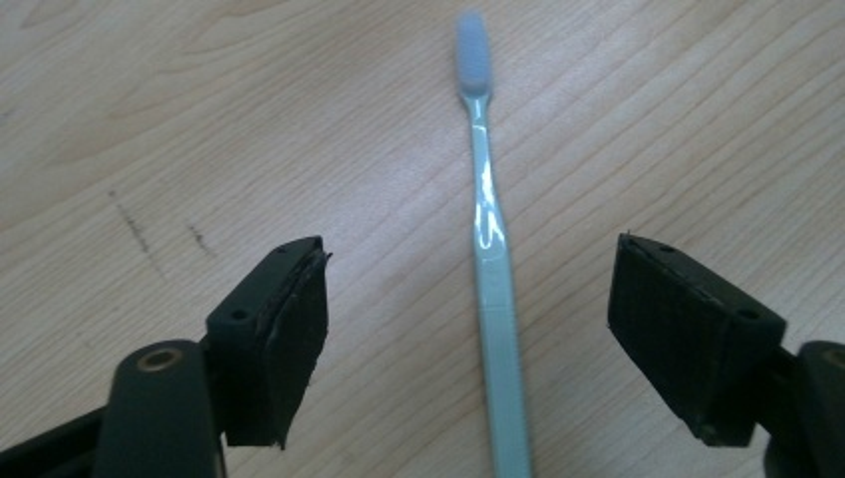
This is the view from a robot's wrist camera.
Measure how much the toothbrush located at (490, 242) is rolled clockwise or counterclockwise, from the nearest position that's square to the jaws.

counterclockwise by 6 deg

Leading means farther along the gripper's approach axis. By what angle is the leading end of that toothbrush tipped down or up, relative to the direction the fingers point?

up by 70 deg

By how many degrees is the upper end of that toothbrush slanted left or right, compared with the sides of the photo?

left by 6 deg

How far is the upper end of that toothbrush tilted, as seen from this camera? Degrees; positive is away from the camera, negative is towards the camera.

2

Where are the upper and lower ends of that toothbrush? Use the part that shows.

(466, 13) and (512, 477)

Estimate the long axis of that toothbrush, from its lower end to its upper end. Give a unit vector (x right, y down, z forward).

(-0.09, -0.99, 0.05)

